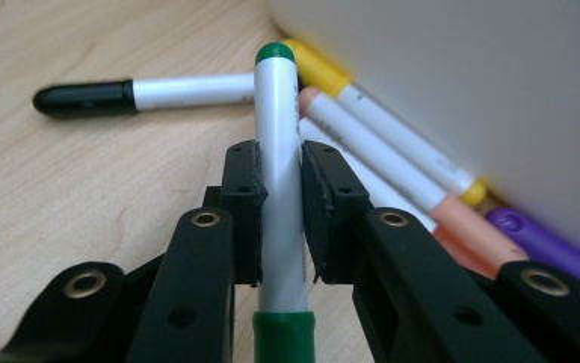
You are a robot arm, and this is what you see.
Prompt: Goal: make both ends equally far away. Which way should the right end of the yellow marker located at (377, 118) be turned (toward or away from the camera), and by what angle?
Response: Turn it 6 degrees away from the camera

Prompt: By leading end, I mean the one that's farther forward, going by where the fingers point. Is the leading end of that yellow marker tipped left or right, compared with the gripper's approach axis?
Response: Left

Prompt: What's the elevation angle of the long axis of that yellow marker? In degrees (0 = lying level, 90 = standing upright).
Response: 0 degrees

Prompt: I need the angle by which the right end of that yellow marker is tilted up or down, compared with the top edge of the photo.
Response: 39 degrees down

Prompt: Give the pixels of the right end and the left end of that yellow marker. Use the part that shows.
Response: (480, 202) and (283, 43)

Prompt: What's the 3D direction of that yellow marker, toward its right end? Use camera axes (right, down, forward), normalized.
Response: x=0.72, y=0.67, z=-0.15

